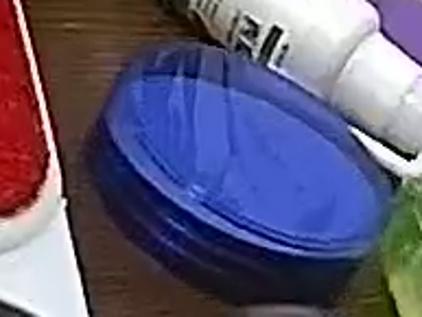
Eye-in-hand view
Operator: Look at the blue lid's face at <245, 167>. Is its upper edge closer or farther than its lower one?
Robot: farther
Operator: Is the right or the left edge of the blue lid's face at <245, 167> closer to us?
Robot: left
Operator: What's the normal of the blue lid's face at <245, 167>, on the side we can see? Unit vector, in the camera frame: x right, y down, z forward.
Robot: (0.40, -0.77, -0.49)
